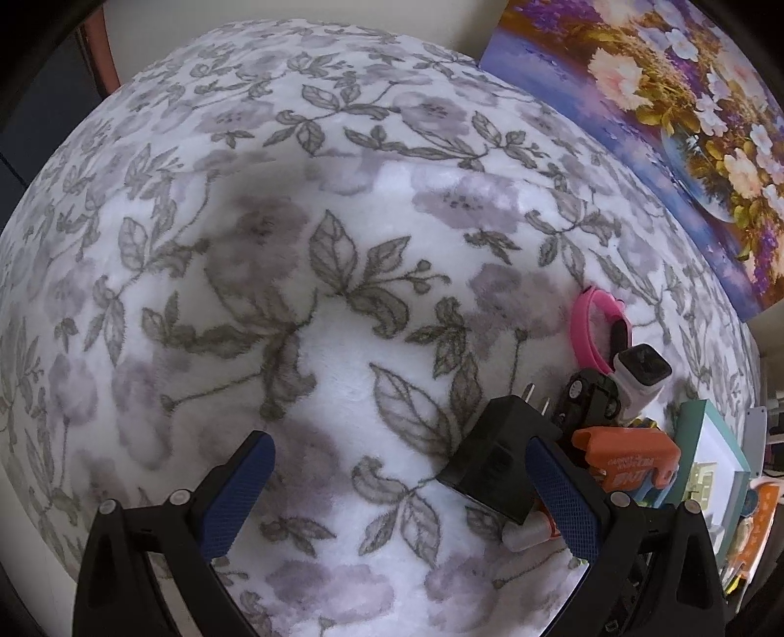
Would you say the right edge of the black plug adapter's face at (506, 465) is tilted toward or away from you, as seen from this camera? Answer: away from me
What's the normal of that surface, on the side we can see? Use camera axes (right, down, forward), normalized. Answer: [0.18, -0.35, -0.92]
